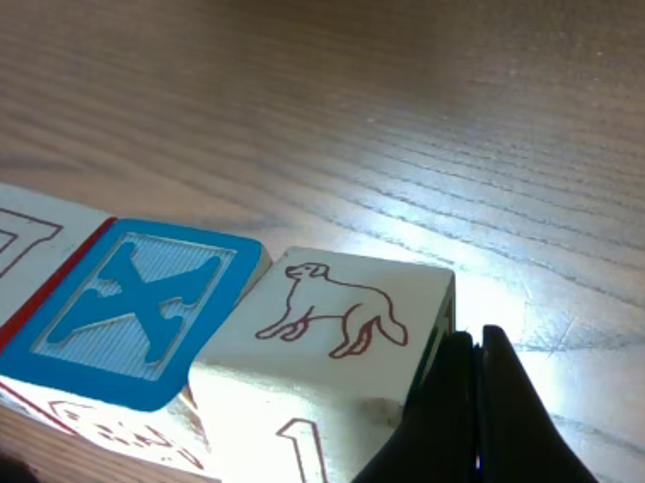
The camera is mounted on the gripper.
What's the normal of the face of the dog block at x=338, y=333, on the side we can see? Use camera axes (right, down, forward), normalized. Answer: x=-0.12, y=-0.81, z=-0.57
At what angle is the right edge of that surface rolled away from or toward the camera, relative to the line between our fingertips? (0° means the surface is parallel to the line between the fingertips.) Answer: 0°
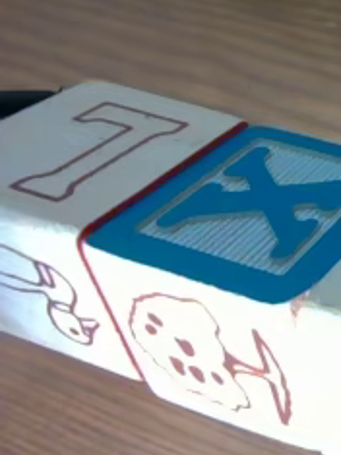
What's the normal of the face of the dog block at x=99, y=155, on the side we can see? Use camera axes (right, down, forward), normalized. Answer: x=-0.31, y=-0.73, z=-0.61
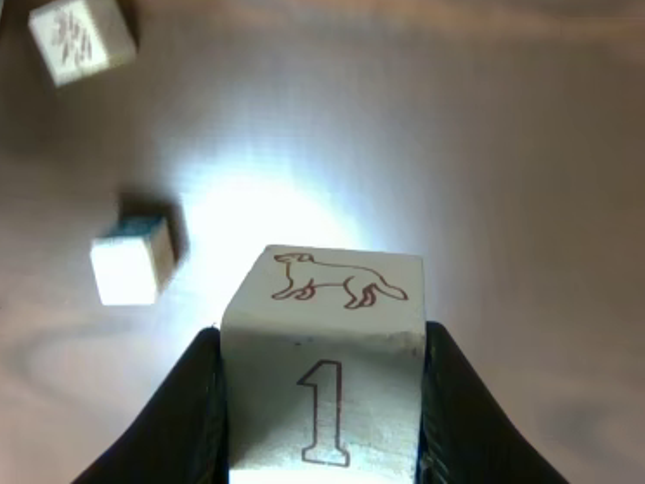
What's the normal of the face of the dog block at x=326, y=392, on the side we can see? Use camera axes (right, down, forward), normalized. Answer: x=-0.10, y=0.36, z=-0.93
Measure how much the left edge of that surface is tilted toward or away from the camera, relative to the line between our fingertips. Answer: away from the camera by 7°
